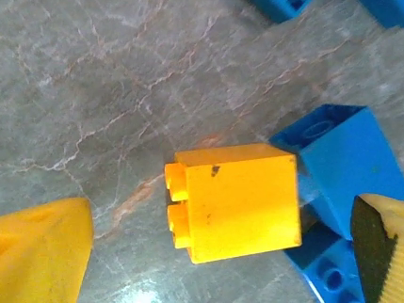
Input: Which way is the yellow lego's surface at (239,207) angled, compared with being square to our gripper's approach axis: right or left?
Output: right
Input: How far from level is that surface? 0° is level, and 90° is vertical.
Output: 1 deg
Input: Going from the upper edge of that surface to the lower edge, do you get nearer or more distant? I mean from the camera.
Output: more distant
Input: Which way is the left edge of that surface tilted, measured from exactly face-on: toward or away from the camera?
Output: toward
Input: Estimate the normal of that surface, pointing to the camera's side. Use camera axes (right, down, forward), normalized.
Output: (0.19, 0.16, -0.97)
